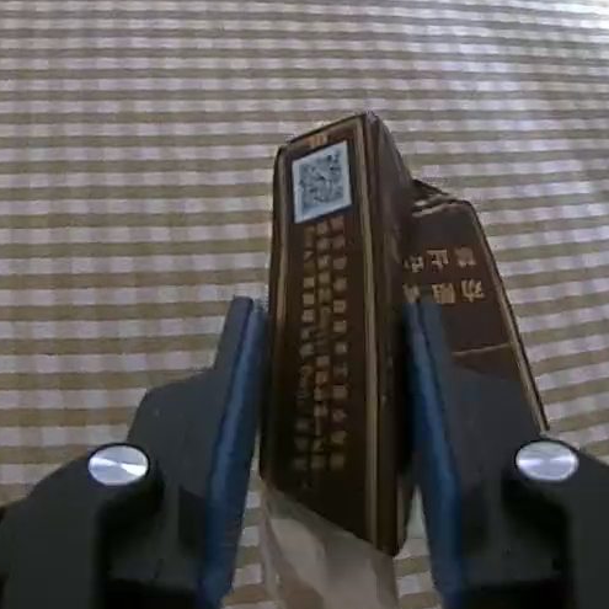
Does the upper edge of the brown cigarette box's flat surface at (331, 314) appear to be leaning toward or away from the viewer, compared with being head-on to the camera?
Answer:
away
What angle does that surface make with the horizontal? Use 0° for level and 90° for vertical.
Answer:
40°
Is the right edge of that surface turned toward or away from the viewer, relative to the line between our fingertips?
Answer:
toward
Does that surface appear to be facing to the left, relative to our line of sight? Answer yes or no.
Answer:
yes
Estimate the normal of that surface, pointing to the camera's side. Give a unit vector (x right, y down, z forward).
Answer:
x=-0.47, y=-0.54, z=-0.70
